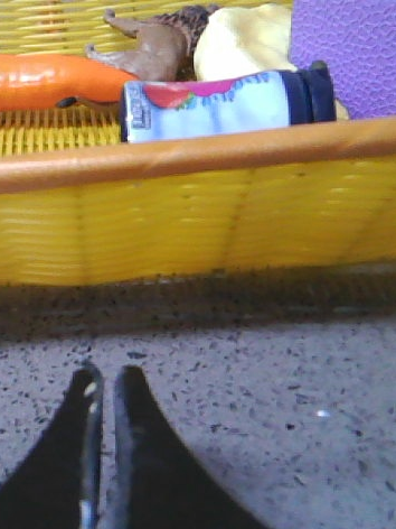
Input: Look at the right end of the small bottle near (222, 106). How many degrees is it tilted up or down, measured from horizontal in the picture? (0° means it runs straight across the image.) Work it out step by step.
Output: Ends: right (334, 92); left (119, 119)
Result: 7° up
